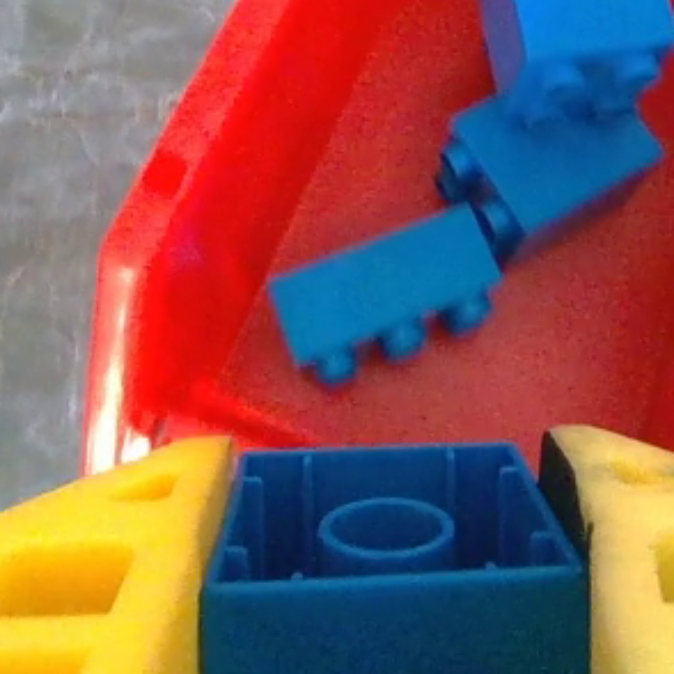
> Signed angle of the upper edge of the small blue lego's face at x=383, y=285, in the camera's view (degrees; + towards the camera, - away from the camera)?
-11
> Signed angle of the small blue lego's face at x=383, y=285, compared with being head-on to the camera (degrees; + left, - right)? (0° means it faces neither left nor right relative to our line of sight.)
0
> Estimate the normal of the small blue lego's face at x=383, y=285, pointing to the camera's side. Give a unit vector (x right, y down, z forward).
(-0.06, -0.13, -0.99)
